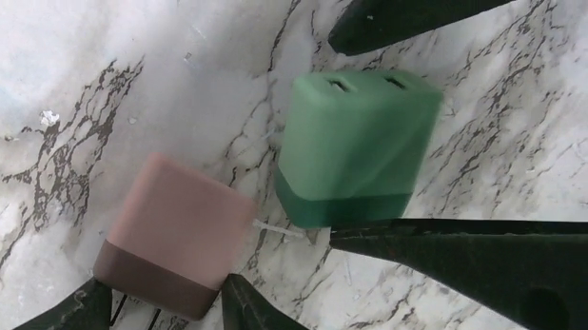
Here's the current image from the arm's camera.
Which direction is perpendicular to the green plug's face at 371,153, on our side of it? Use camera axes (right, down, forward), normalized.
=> (0.34, 0.36, -0.87)
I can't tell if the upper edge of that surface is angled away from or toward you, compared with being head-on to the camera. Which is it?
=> toward
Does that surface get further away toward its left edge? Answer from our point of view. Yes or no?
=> no
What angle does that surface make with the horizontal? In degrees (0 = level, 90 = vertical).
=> 19 degrees
